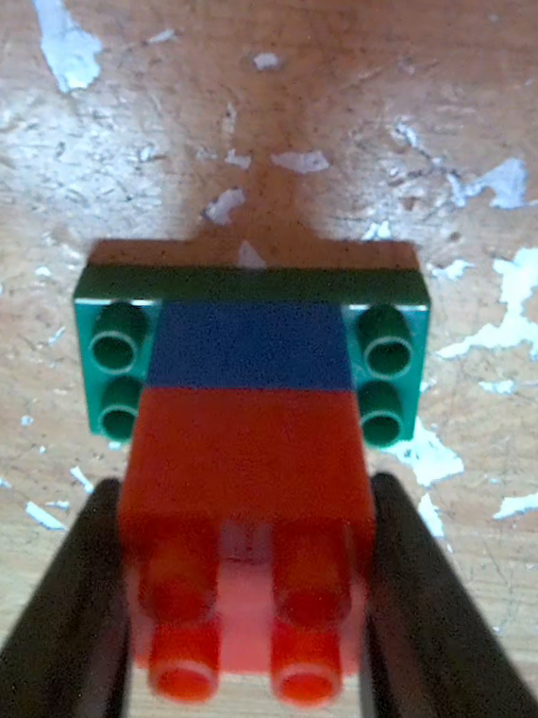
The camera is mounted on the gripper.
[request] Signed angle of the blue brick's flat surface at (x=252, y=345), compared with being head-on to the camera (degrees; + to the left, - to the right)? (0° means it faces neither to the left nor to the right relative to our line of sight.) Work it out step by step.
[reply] Normal (right, down, forward): x=0.05, y=-0.78, z=-0.62
Result: -4
